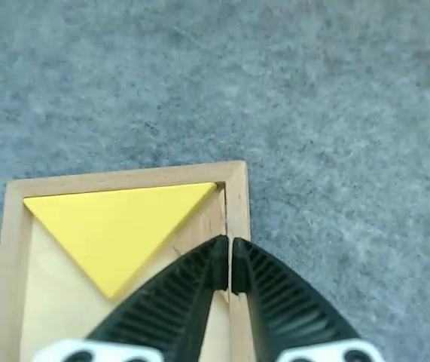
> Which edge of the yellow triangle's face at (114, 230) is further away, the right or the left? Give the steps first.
Normal (right, down, forward): (-0.25, -0.25, -0.93)
Result: left
